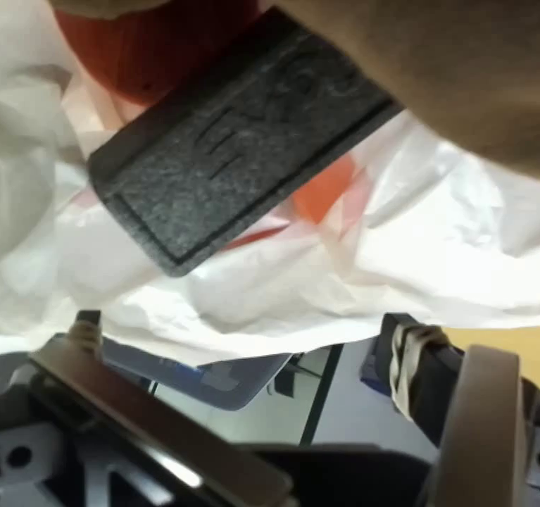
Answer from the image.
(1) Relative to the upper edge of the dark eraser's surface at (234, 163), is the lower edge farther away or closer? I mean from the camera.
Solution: Farther away
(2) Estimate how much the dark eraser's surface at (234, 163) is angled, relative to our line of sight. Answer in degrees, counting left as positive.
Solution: -19
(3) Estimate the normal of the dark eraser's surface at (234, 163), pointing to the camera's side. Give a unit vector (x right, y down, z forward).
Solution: x=0.35, y=0.48, z=-0.80
